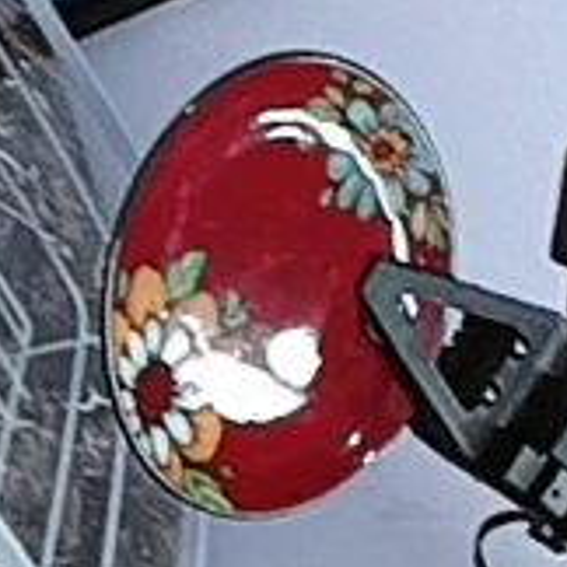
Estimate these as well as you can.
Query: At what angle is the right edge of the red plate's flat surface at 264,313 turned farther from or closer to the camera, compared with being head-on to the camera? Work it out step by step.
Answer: Normal (right, down, forward): (0.60, 0.15, -0.79)
Result: 36 degrees farther
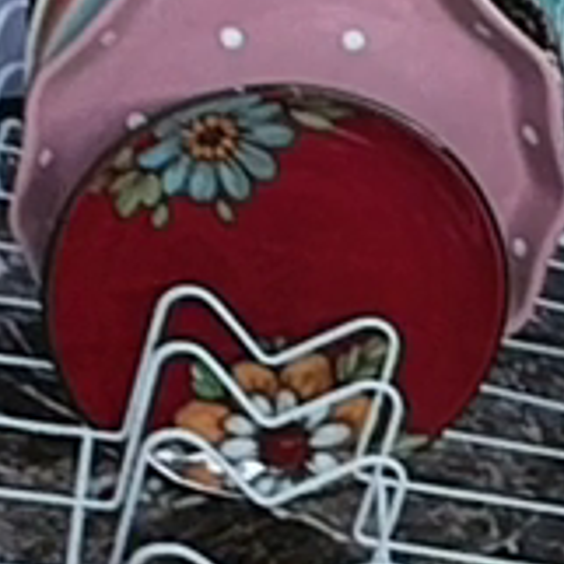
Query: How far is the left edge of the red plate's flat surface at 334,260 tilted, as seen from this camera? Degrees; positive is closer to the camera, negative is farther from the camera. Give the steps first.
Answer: Normal (right, down, forward): (-0.08, 0.44, -0.90)
Result: -3
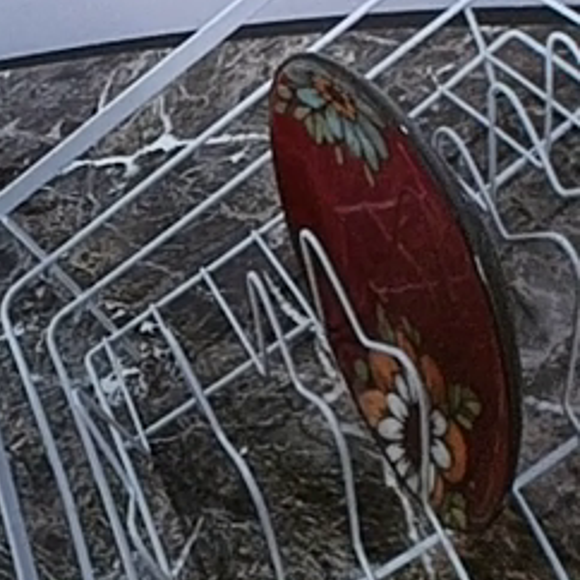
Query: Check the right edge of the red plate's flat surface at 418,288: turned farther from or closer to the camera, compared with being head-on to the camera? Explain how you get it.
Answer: Normal (right, down, forward): (-0.88, 0.39, -0.27)
Result: closer
